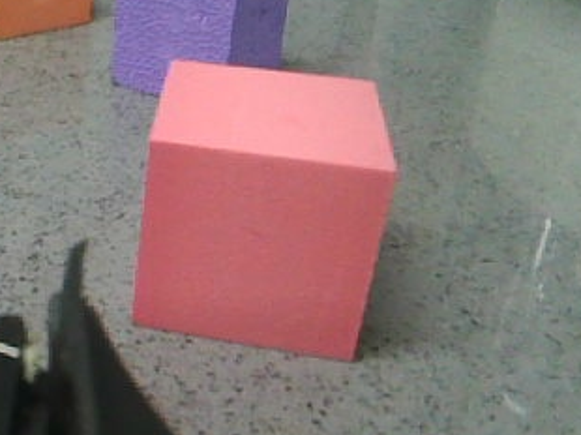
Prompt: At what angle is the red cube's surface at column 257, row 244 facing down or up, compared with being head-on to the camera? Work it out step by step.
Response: Normal (right, down, forward): x=0.01, y=0.49, z=-0.87
Result: Down by 31°.

